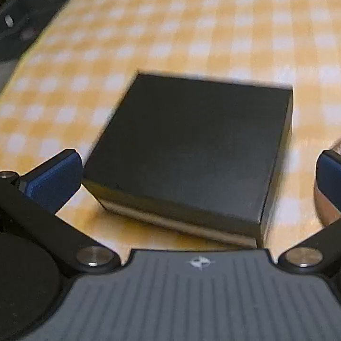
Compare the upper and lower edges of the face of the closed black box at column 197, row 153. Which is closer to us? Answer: the lower edge
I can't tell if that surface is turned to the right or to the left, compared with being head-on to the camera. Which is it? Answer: to the left
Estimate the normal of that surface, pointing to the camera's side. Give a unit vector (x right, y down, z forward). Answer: [-0.28, -0.49, -0.83]
